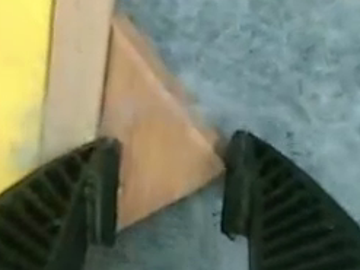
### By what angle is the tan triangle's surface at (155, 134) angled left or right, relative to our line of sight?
4° left.

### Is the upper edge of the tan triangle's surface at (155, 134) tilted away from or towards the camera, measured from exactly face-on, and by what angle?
31° towards.

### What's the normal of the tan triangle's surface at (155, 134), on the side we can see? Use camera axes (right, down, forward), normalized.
[-0.03, 0.51, -0.86]

